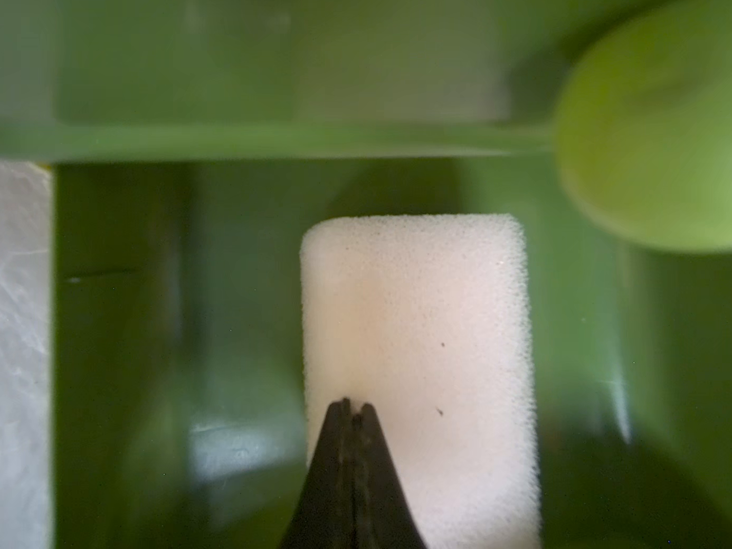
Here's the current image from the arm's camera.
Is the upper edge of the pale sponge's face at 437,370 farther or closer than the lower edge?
closer
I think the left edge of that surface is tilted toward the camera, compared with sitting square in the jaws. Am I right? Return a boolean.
true
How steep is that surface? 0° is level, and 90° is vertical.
5 deg
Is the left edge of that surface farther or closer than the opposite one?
closer
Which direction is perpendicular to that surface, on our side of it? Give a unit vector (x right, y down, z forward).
[0.24, 0.08, -0.97]
